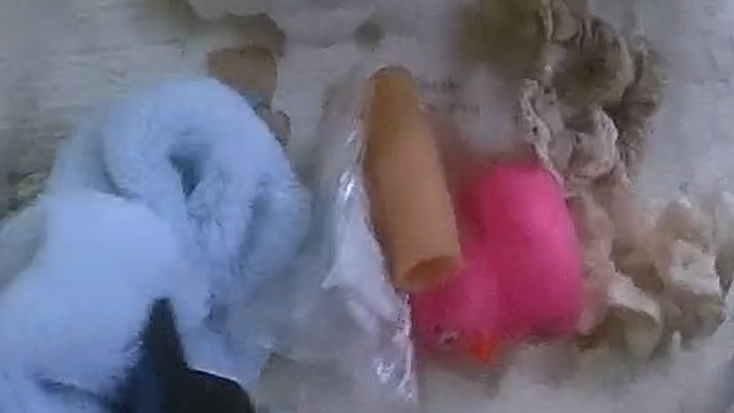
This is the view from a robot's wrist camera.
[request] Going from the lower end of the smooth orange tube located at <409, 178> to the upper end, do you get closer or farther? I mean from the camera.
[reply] Farther
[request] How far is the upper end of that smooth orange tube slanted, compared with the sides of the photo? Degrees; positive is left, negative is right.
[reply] 13
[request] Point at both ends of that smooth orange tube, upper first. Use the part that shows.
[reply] <381, 69> and <432, 288>
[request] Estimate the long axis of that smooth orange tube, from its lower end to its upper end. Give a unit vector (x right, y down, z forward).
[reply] [-0.20, -0.92, 0.33]
